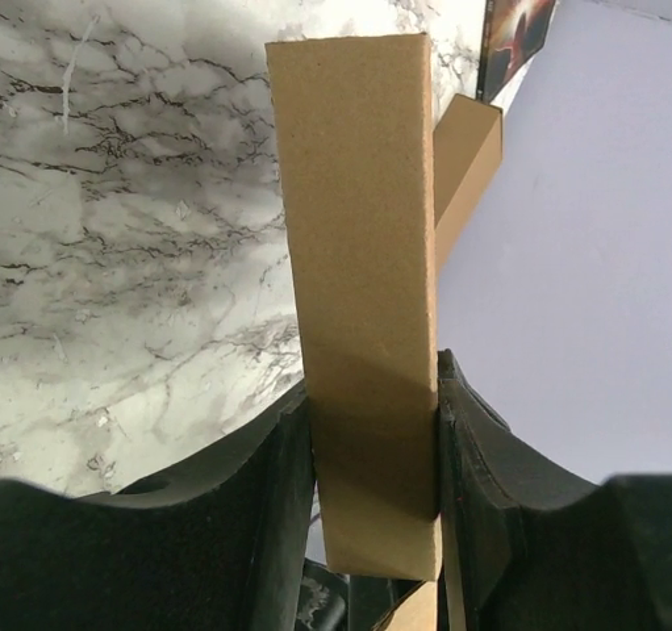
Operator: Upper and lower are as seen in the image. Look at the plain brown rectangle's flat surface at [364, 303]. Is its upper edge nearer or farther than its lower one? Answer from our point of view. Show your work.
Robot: Normal (right, down, forward): (-0.18, 0.36, -0.92)
Result: Nearer
